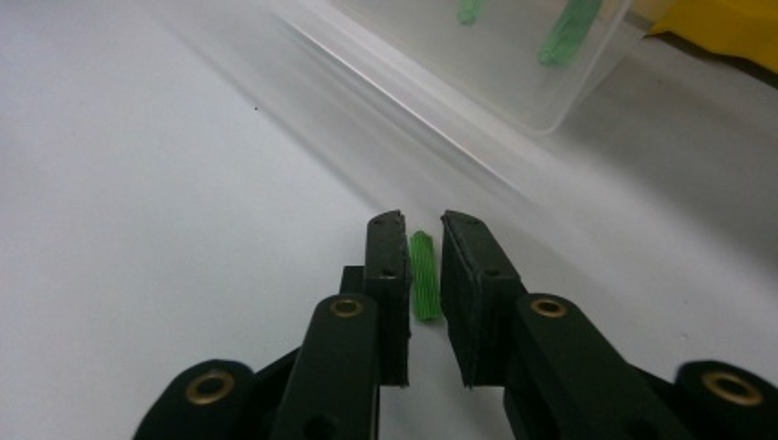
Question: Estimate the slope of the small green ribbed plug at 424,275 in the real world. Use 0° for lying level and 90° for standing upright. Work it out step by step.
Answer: Ends: upper 419,230; lower 430,321
Axis, lower to upper (right, down, forward): x=-0.08, y=-0.91, z=0.41
Up: x=-0.06, y=-0.39, z=-0.92
Result: 1°.

